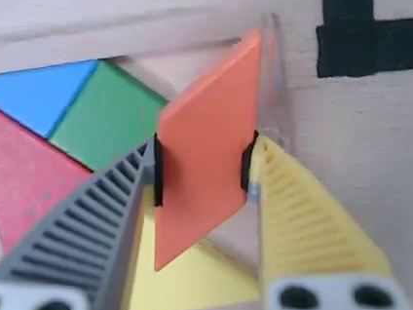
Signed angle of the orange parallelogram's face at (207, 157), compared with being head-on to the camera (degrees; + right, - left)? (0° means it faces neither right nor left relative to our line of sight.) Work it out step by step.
Normal (right, down, forward): x=0.07, y=0.52, z=-0.85
Result: 5

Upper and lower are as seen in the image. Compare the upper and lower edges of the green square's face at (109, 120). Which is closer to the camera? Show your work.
Normal (right, down, forward): x=0.07, y=0.36, z=-0.93
Result: The upper edge.

